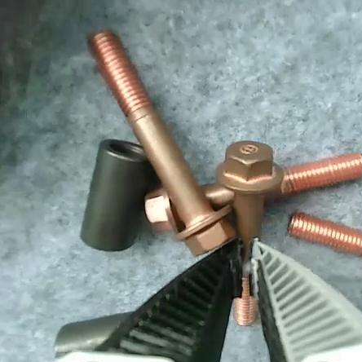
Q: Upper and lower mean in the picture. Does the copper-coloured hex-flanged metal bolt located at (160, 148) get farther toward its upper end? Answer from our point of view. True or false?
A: True.
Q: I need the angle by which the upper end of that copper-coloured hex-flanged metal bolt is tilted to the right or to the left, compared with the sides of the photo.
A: To the left by 28 deg.
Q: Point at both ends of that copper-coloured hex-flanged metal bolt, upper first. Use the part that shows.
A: (98, 33) and (214, 248)
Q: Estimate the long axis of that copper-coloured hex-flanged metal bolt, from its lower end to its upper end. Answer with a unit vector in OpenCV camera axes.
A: x=-0.46, y=-0.88, z=0.13
